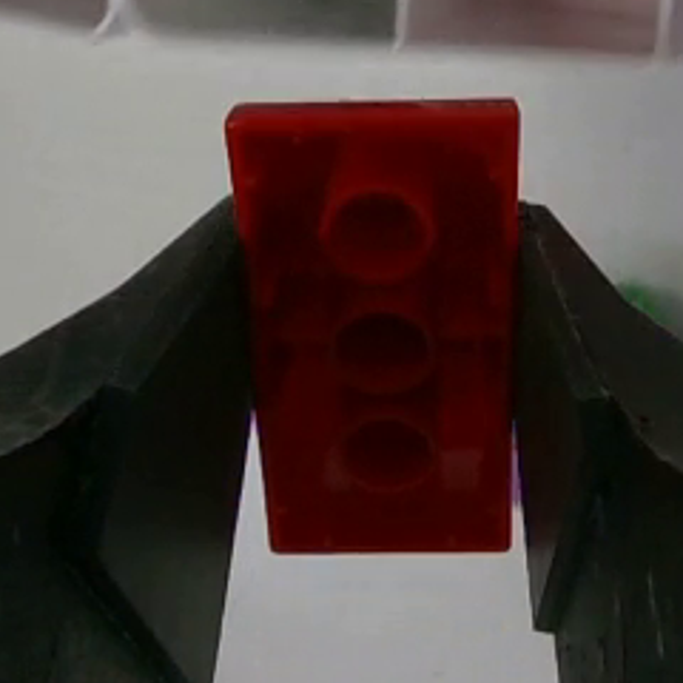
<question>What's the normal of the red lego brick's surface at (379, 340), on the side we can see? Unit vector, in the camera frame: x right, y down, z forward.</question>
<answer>(-0.07, 0.51, -0.85)</answer>
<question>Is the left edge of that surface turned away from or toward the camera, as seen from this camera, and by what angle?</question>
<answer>3 degrees away from the camera</answer>
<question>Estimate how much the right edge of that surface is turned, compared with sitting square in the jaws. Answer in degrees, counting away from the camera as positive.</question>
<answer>0</answer>
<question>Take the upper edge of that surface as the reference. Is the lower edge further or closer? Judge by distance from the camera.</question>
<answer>further</answer>
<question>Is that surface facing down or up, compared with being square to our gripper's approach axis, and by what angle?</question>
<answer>32 degrees up</answer>
